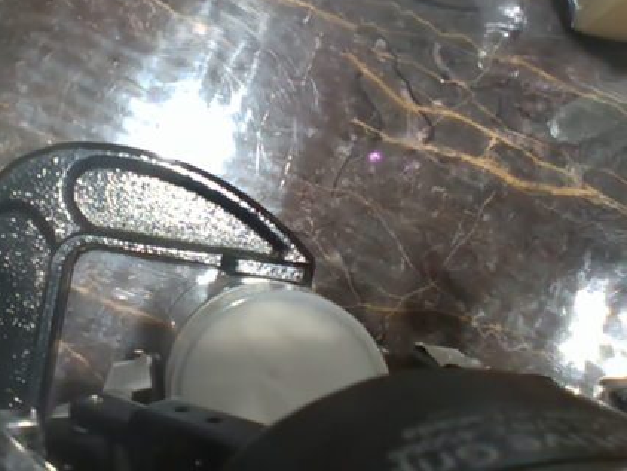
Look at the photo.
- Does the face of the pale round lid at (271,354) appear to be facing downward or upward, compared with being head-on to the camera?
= down
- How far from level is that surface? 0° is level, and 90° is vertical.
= 11 degrees
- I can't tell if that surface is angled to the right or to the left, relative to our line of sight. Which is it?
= right
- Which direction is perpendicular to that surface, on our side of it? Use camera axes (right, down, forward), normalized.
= x=0.27, y=0.18, z=-0.95
